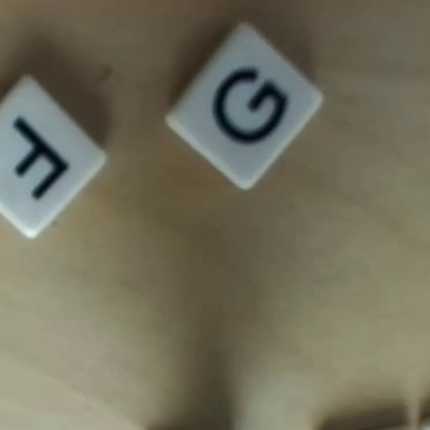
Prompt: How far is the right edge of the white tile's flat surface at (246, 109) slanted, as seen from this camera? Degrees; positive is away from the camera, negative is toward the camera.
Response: 14

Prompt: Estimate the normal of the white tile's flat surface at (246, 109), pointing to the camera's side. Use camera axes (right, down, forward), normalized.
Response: (0.21, 0.23, -0.95)

